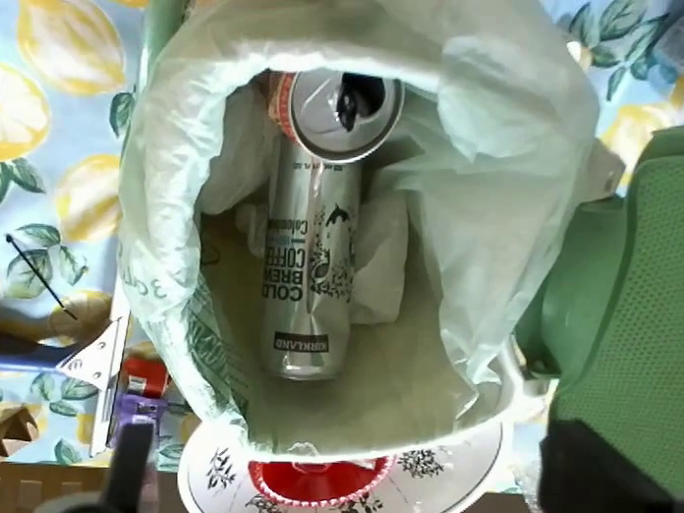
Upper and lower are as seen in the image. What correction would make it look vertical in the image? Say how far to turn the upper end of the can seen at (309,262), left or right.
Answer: Turn it 2° left
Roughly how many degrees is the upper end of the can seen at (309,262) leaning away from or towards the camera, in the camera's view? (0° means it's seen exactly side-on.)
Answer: 5° towards
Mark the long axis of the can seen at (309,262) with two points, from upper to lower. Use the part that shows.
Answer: (312,141) and (306,379)
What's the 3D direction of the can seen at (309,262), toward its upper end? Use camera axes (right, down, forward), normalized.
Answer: x=0.02, y=-1.00, z=-0.07
